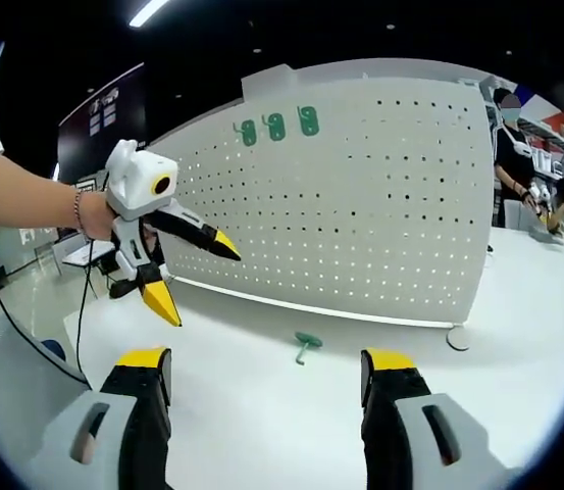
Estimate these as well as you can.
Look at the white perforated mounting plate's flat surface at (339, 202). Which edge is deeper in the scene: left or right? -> Left.
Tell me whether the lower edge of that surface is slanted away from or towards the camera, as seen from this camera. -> Away.
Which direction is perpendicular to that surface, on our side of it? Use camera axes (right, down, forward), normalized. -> x=-0.43, y=0.33, z=-0.84
